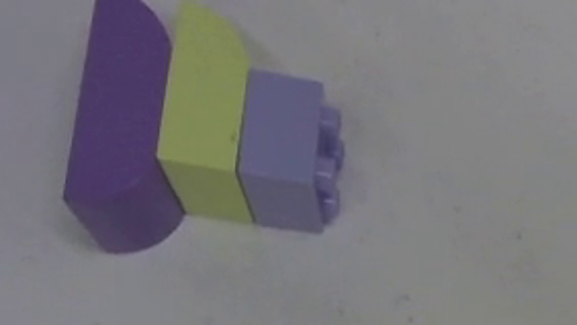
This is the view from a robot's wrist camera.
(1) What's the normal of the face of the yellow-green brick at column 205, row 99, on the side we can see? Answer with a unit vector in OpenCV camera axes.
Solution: x=-0.07, y=-0.49, z=-0.87
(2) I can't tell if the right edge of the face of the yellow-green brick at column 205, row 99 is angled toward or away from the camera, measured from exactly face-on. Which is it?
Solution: toward the camera
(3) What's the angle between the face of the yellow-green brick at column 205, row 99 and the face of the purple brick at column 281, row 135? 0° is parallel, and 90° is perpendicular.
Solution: 1 deg
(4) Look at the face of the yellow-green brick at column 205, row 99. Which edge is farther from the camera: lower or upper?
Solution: the upper edge
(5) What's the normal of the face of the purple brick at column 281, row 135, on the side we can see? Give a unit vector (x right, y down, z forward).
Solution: x=-0.08, y=-0.48, z=-0.87
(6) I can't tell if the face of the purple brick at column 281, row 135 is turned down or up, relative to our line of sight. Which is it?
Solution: up
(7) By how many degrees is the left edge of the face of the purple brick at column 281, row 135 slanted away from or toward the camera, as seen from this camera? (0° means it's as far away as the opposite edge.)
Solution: 6 deg away from the camera
